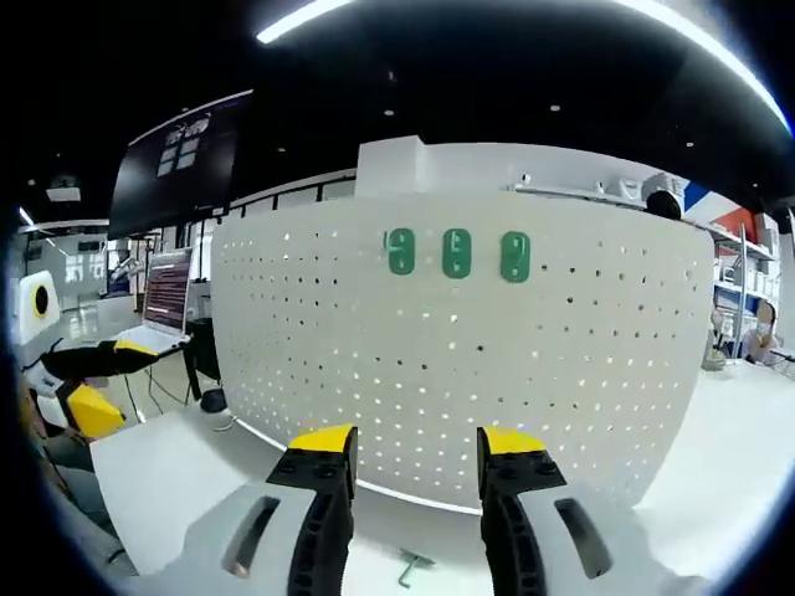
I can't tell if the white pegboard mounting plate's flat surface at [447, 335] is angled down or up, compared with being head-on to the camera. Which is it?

Down.

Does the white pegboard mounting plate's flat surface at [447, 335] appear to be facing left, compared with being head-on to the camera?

Yep.

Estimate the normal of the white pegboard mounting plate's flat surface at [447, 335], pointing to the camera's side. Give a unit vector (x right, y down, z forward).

[-0.38, 0.10, -0.92]

